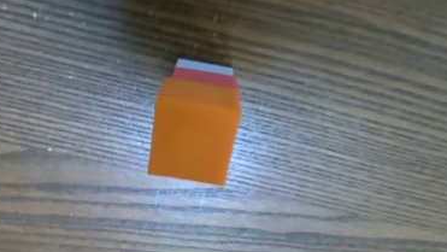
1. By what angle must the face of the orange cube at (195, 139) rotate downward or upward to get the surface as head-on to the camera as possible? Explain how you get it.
Normal (right, down, forward): x=-0.01, y=0.27, z=-0.96
Result: turn it up by 18°
